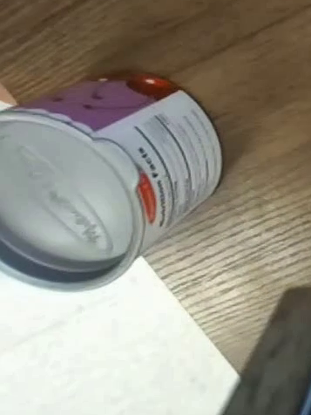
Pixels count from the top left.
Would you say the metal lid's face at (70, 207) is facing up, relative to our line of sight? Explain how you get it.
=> Normal (right, down, forward): [-0.57, 0.45, -0.68]
Result: no
